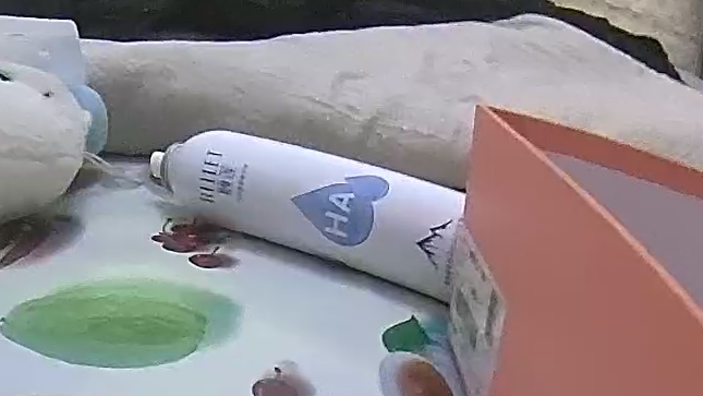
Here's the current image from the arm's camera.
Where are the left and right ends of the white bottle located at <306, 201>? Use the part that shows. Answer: <150, 161> and <458, 254>
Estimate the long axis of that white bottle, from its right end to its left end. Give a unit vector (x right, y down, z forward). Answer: (-0.90, -0.25, 0.37)
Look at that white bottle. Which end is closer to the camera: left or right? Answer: right
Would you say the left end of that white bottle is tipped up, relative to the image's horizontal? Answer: yes
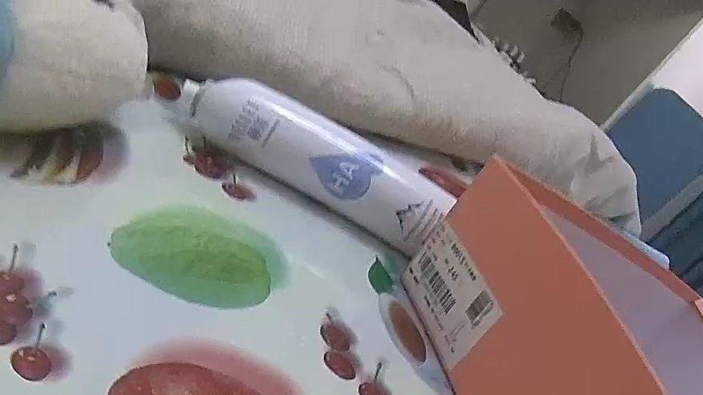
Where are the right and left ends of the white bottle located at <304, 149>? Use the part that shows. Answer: <433, 232> and <169, 80>
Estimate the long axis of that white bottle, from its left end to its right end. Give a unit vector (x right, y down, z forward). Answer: (0.84, 0.54, 0.05)
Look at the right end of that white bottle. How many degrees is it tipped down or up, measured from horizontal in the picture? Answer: down by 30 degrees
